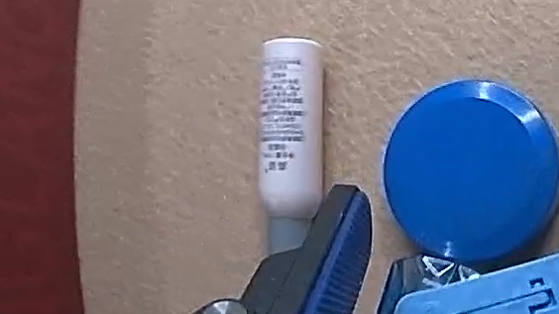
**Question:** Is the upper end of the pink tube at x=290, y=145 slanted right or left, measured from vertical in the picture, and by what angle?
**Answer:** 1 degree right.

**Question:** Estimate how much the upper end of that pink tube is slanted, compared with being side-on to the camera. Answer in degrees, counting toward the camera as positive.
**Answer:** -5

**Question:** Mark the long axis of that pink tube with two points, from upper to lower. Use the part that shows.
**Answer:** x=295, y=37 and x=290, y=253

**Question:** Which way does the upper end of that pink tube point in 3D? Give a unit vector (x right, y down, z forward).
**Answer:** [0.04, -1.00, 0.06]

